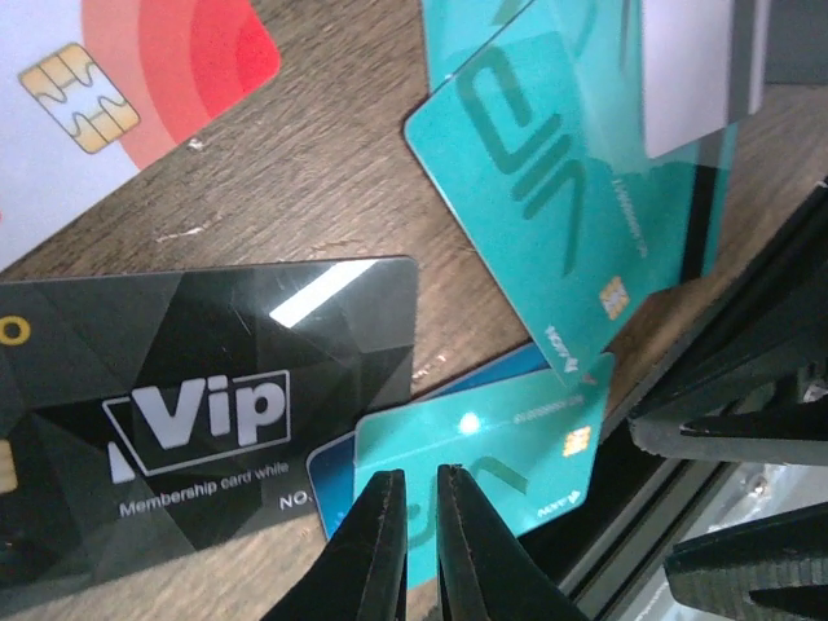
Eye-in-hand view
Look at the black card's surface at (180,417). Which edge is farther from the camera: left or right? right
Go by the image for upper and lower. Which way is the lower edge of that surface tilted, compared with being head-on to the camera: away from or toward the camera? away
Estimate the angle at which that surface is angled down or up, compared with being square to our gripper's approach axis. up by 4 degrees
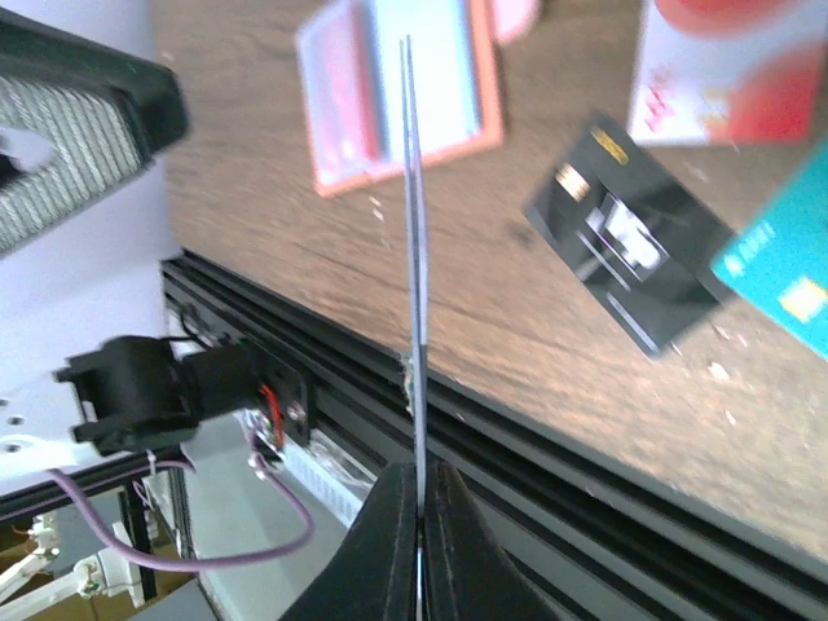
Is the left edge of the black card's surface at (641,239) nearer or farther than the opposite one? farther
